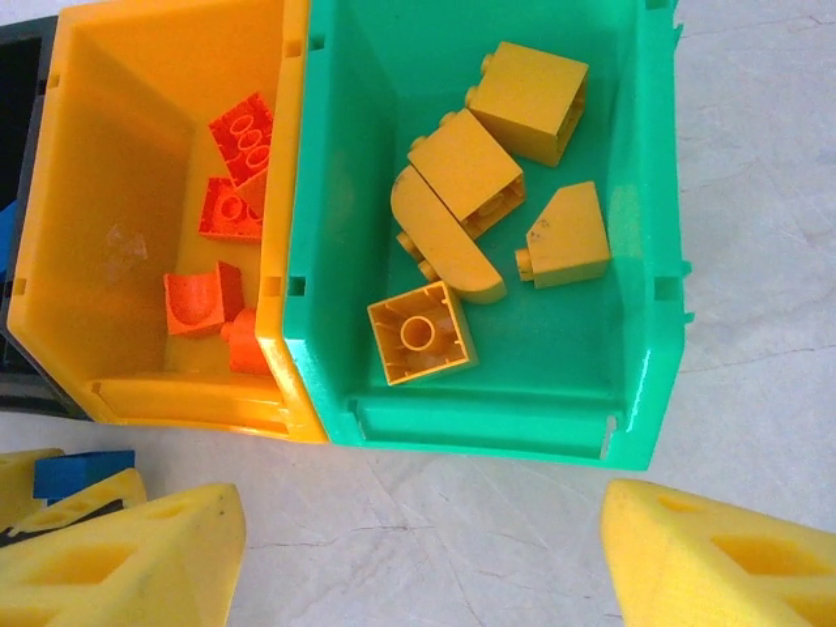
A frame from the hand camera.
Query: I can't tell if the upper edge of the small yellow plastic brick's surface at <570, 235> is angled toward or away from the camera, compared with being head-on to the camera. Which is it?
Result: away
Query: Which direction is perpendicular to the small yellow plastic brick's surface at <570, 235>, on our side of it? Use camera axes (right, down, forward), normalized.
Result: (-0.20, -0.11, -0.97)
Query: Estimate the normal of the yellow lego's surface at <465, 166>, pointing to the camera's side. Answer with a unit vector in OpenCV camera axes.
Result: (-0.21, -0.14, -0.97)
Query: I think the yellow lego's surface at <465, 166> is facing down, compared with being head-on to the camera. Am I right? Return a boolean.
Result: false
